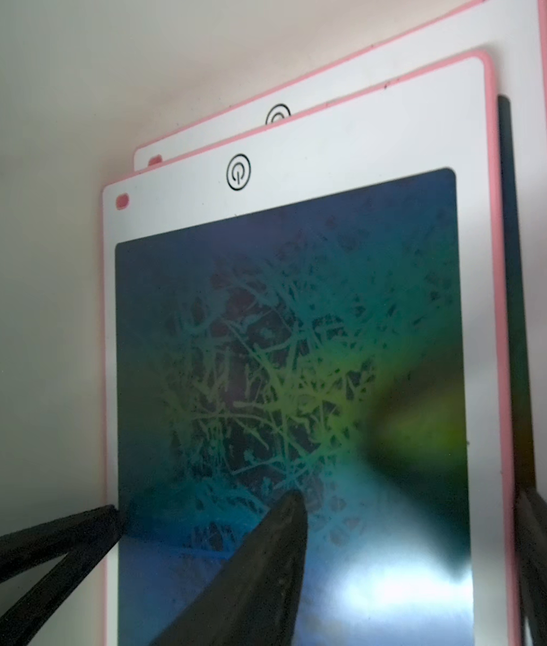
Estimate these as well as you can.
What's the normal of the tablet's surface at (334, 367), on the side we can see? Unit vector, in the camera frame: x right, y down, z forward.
[-0.68, 0.00, -0.74]
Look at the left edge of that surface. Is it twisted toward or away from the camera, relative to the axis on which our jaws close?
Away
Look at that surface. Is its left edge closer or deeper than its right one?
Deeper
